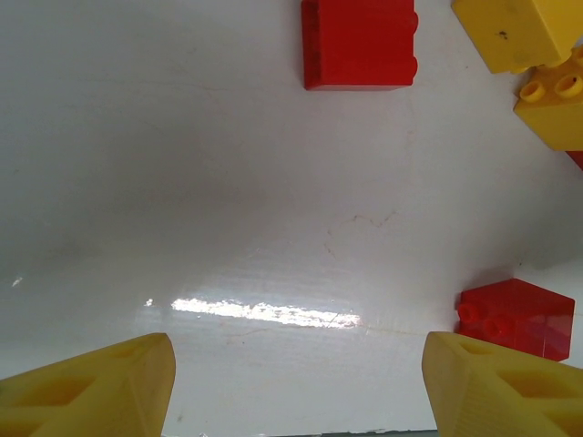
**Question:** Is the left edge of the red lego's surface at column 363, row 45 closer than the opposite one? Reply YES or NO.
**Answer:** YES

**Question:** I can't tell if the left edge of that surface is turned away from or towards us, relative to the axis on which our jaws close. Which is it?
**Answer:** Towards.

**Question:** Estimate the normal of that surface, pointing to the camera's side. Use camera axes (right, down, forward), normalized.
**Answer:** x=0.34, y=0.18, z=-0.93

